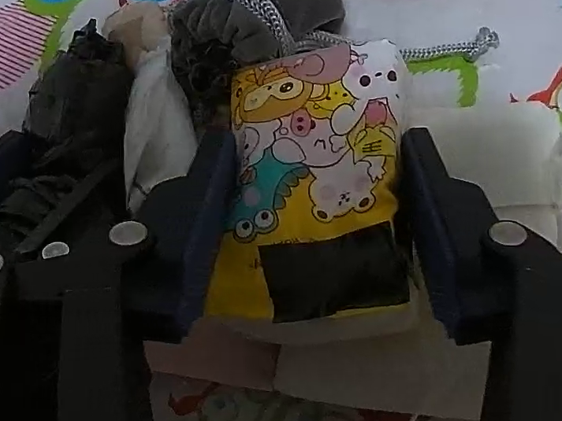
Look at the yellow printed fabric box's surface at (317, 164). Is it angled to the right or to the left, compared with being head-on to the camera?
Left.

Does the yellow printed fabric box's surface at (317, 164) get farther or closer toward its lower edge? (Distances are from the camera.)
Closer.

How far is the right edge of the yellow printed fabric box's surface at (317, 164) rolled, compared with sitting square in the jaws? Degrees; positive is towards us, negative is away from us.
14

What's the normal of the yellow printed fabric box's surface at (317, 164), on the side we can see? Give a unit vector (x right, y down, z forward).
[-0.30, -0.36, -0.88]

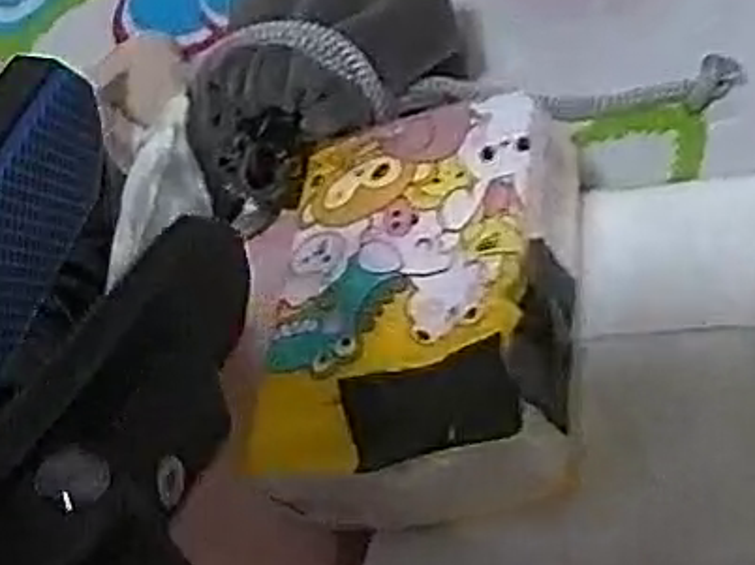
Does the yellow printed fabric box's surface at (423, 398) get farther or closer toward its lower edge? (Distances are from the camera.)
Closer.

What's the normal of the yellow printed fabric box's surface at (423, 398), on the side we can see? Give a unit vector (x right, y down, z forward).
[-0.45, -0.51, -0.74]

